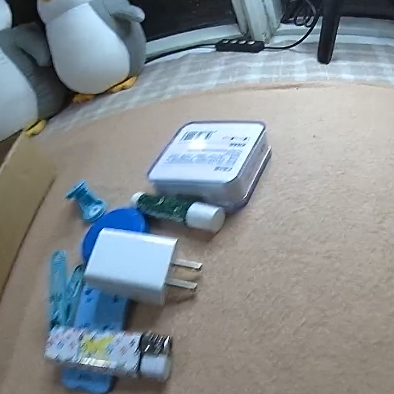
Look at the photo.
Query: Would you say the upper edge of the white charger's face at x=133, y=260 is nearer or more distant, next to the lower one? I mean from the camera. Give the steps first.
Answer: Normal (right, down, forward): [0.00, -0.59, -0.81]
Result: More distant.
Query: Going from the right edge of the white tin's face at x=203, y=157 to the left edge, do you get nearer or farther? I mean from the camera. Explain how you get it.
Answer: Normal (right, down, forward): [-0.32, -0.67, -0.67]
Result: Farther.
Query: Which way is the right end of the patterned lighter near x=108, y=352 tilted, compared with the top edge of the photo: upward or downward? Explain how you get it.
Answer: Ends: right x=171, y=361; left x=45, y=343
Result: Down.
